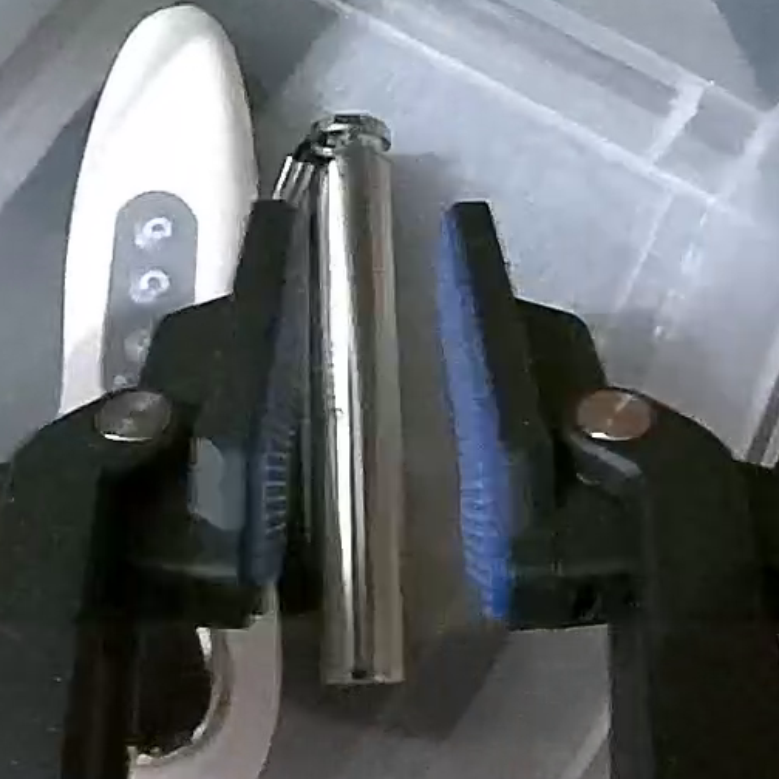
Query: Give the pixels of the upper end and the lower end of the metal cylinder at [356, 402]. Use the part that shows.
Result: [344, 115] and [368, 684]
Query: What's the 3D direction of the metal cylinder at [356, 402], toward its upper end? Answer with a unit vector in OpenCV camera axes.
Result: x=-0.05, y=-0.99, z=0.14
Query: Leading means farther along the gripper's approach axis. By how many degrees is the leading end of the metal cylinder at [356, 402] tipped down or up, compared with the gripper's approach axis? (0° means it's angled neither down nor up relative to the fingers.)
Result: Up by 44°
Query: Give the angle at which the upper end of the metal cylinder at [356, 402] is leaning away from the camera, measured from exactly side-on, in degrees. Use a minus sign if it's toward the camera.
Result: 8
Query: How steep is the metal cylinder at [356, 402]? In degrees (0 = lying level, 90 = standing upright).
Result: 5°
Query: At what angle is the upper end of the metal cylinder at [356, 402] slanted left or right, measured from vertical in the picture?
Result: Left by 2°
